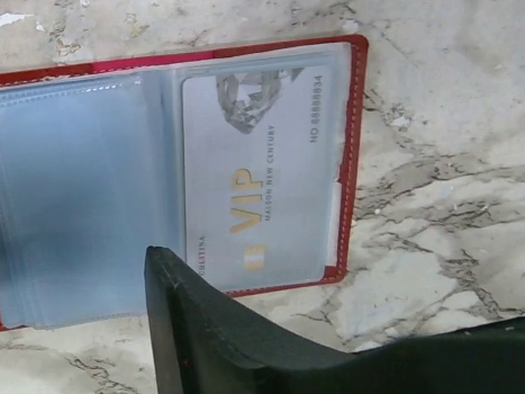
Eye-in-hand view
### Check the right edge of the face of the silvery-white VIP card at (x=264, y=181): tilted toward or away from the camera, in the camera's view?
Away.

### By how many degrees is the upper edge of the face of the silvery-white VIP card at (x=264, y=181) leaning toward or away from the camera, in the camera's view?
22° toward.

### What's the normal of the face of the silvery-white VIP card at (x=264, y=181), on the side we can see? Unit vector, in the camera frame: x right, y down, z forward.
x=0.36, y=0.38, z=-0.85

